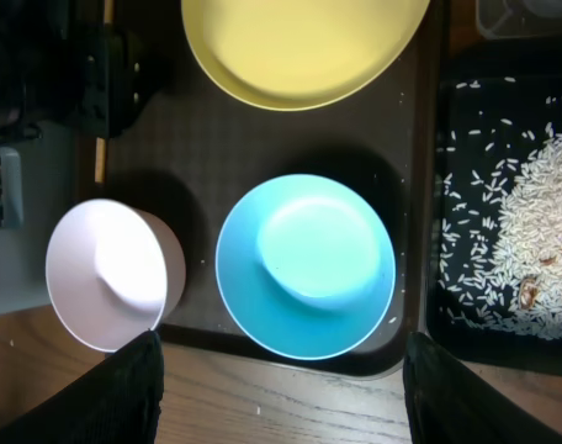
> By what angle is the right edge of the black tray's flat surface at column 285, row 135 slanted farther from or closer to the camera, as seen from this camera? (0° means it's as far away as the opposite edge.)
Closer by 19 degrees
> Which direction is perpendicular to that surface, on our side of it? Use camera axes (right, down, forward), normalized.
x=-0.33, y=0.00, z=-0.95
